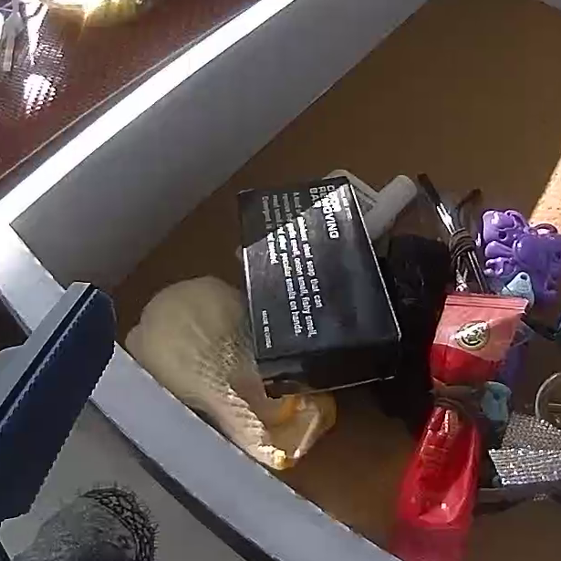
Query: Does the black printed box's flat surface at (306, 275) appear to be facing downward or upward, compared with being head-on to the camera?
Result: Up
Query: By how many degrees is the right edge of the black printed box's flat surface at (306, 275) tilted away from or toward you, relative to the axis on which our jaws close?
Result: 2° toward
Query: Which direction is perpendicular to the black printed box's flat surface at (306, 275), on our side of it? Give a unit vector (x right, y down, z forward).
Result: [-0.09, -0.62, -0.78]
